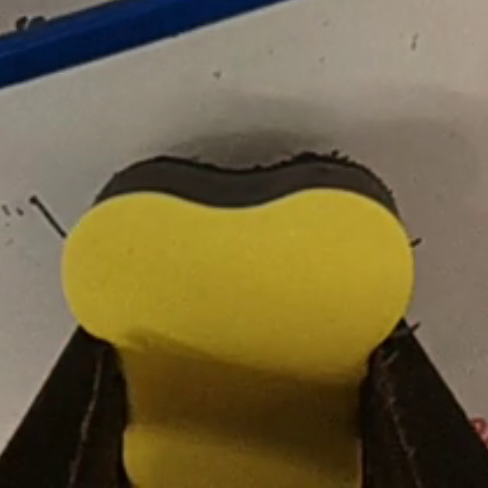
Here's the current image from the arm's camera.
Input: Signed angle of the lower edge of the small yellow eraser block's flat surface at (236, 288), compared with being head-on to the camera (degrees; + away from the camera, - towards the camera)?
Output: 18
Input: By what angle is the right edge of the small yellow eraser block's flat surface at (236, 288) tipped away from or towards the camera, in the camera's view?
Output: Towards by 6 degrees.
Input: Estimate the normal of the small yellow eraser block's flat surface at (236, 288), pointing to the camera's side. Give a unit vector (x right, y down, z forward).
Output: (-0.09, 0.26, -0.96)
